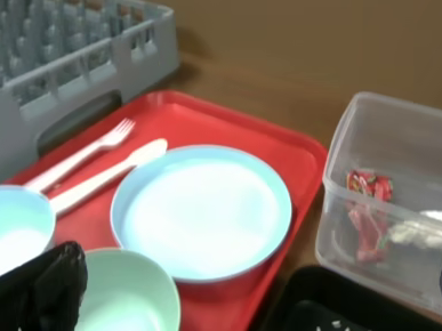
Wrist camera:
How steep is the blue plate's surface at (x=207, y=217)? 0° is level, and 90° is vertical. 2°
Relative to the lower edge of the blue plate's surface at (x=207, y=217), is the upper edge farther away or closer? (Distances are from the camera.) Farther away
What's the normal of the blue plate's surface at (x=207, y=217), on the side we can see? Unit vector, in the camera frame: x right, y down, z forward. [0.02, -0.74, -0.67]
